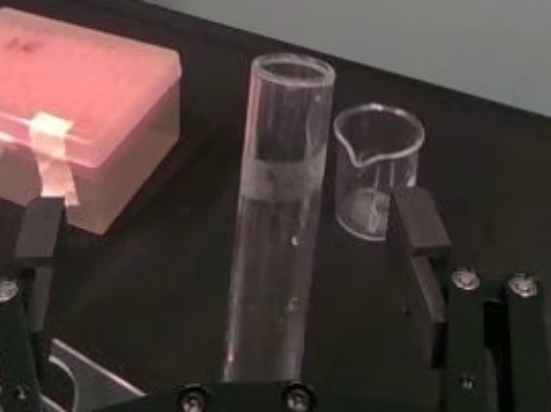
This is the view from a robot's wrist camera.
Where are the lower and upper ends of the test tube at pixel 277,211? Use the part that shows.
262,386 and 291,54
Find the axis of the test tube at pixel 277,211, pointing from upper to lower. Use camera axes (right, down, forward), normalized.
x=-0.09, y=0.87, z=0.48
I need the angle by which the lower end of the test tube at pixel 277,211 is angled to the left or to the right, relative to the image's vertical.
To the left by 5°.
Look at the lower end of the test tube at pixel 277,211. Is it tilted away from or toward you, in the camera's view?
Away from me.
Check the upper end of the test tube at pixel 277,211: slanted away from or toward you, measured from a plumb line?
Away from me.
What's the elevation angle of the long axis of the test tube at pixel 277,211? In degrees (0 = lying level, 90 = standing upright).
74°.
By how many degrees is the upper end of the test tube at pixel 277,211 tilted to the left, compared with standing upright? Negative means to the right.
-4
